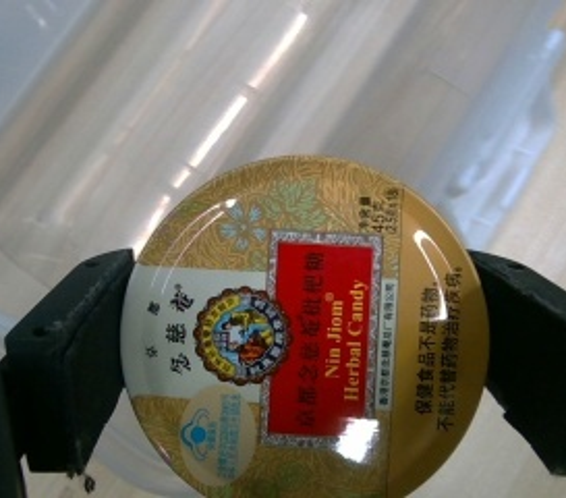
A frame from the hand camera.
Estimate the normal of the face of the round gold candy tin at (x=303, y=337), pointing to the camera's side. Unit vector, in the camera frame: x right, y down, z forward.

(0.02, -0.01, -1.00)

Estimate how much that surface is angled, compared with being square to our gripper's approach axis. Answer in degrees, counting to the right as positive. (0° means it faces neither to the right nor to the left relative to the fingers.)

-2

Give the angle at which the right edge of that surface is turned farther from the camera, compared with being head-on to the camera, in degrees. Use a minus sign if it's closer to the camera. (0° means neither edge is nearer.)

3

